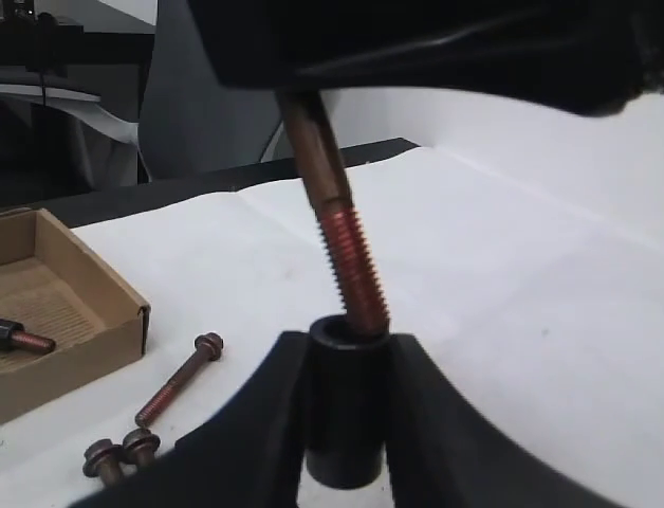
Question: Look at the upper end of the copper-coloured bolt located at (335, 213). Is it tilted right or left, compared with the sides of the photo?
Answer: left

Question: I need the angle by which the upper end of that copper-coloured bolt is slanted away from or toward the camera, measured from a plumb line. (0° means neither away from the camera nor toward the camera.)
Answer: away from the camera by 26°

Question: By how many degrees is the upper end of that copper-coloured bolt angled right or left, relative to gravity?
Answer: left by 30°

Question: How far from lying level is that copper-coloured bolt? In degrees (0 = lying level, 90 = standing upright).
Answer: 53°

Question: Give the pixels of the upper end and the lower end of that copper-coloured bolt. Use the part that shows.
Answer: (297, 87) and (373, 336)

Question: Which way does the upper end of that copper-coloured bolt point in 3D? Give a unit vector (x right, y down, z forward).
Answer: [-0.30, -0.95, -0.09]

